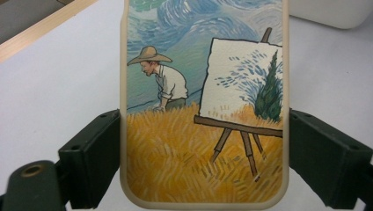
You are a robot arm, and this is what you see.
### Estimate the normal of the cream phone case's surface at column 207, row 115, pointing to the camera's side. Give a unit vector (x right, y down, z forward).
(0.00, -0.02, -1.00)

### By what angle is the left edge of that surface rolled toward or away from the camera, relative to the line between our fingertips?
0 degrees.

